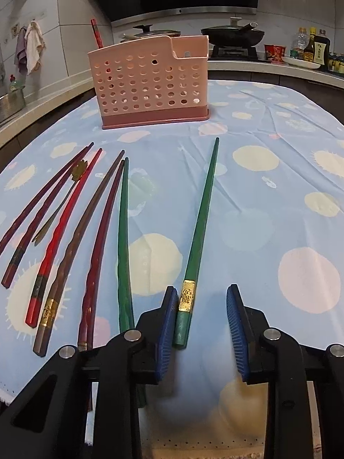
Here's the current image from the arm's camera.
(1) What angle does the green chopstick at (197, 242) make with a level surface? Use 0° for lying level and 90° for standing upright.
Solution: 1 deg
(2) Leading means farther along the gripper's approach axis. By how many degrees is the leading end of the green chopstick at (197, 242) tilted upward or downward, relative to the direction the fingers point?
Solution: upward by 35 deg
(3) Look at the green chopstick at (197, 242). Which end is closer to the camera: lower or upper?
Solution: the lower end
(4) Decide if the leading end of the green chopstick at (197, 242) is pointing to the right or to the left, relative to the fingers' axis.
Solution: to the right
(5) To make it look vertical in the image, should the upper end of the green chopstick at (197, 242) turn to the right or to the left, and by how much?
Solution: turn it to the left by 11 deg
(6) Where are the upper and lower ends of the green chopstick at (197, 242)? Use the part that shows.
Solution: (217, 137) and (178, 348)
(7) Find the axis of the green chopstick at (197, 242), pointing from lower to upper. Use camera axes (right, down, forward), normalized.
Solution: (0.22, -0.73, 0.65)
